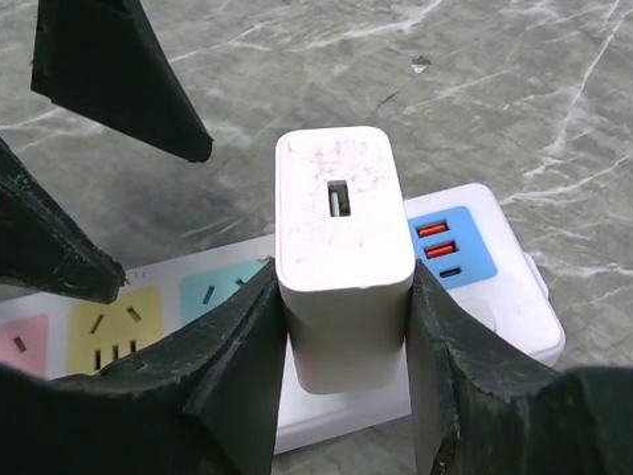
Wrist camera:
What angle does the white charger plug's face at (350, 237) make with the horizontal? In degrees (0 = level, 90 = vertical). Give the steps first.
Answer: Normal (right, down, forward): x=-0.06, y=-0.62, z=-0.78
Up: x=-0.13, y=-0.52, z=-0.84
Result: 8 degrees
